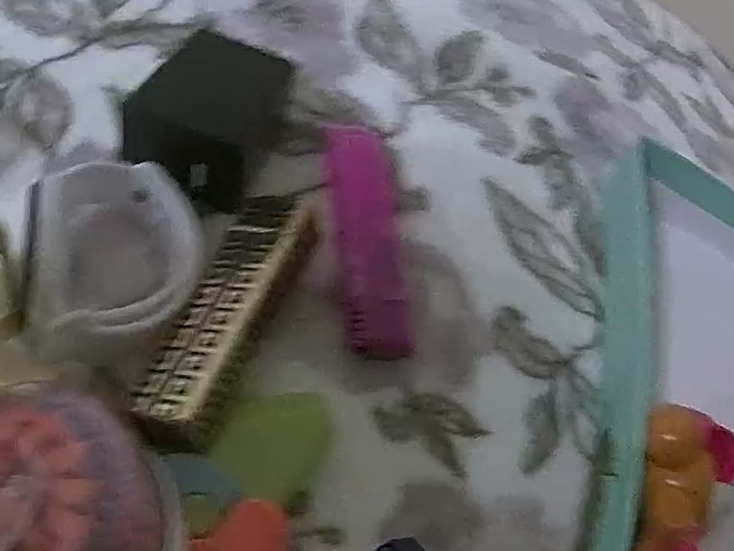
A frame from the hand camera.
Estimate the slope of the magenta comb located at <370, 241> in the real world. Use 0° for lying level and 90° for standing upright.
1°

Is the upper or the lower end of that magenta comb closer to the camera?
the lower end

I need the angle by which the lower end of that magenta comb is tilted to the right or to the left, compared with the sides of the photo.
to the right by 8°

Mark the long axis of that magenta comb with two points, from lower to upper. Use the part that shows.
<383, 360> and <351, 123>

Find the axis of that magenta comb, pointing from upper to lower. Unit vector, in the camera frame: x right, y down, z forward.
[0.09, 0.85, -0.52]

